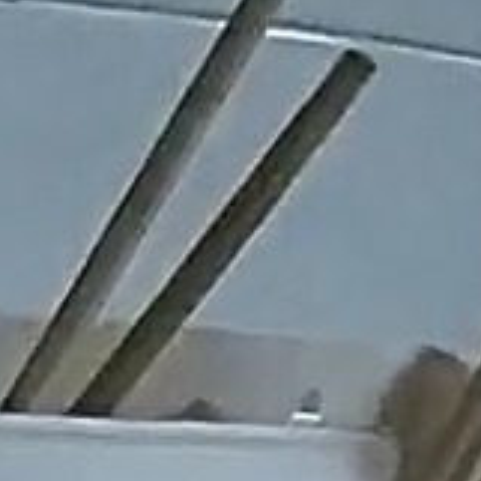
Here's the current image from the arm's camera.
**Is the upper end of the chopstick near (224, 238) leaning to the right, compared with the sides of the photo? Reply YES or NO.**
YES

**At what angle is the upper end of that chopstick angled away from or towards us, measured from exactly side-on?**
5° towards.

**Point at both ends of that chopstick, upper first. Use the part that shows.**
(366, 54) and (82, 423)

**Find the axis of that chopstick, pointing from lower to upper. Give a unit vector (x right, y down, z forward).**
[0.61, -0.79, -0.08]

